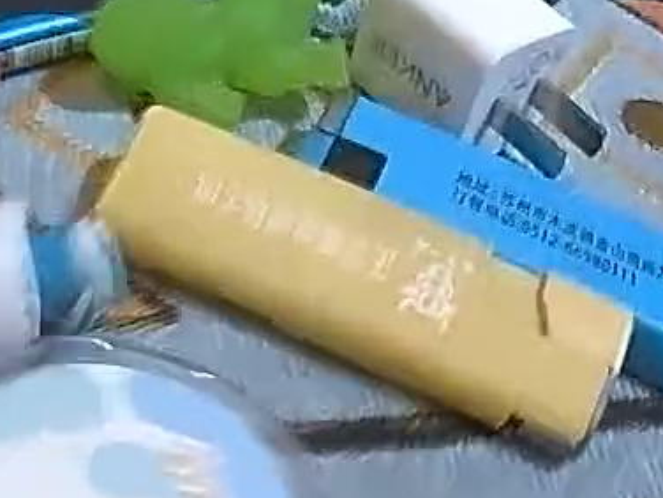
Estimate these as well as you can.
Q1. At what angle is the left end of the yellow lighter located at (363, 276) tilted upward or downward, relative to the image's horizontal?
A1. 25 degrees upward

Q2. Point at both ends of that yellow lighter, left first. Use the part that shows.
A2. (115, 162) and (607, 397)

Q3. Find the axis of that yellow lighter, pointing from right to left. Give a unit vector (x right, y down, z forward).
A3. (-0.91, -0.42, 0.03)

